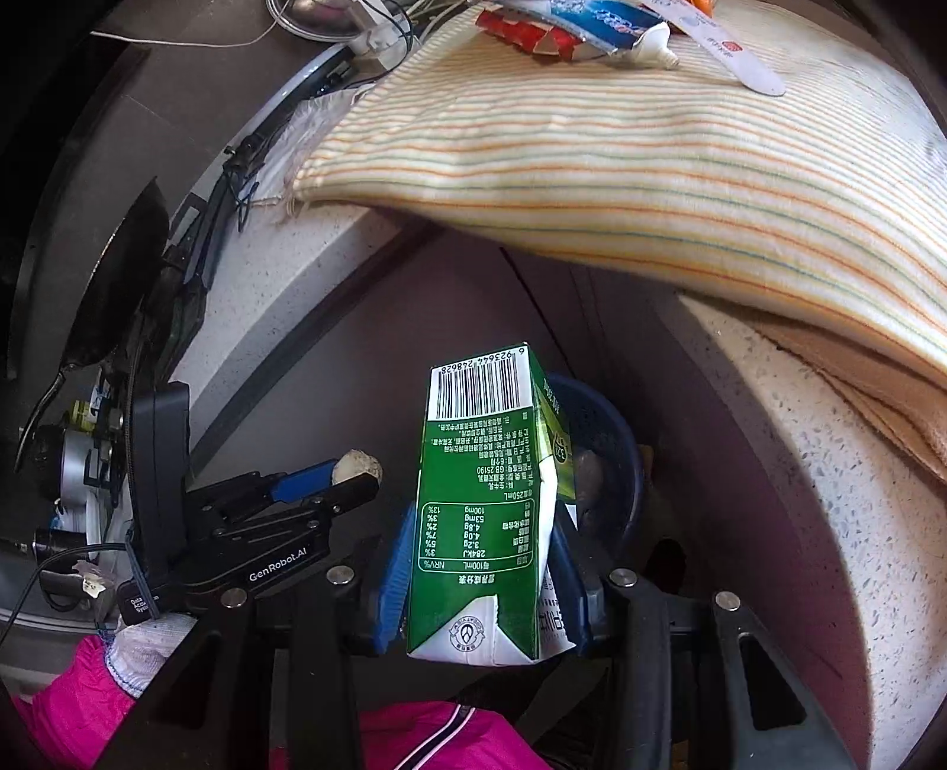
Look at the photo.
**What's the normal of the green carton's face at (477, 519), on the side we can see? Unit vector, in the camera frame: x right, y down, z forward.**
x=-0.35, y=-0.53, z=-0.77

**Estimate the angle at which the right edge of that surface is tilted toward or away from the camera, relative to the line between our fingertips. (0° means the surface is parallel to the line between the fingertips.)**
20 degrees toward the camera

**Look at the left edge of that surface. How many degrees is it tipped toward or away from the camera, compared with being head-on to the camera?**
21 degrees away from the camera

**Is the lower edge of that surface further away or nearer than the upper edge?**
nearer

